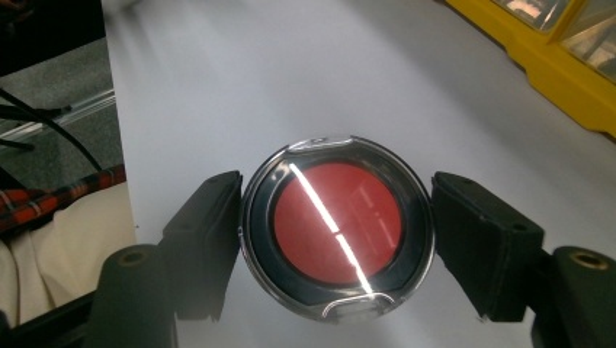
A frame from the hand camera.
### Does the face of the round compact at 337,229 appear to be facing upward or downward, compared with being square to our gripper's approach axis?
Up.

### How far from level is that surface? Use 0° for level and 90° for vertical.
18 deg.

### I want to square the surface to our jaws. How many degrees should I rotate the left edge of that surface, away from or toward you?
Turn it 1 deg toward me.

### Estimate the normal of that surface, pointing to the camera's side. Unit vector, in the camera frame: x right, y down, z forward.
(-0.01, -0.21, -0.98)

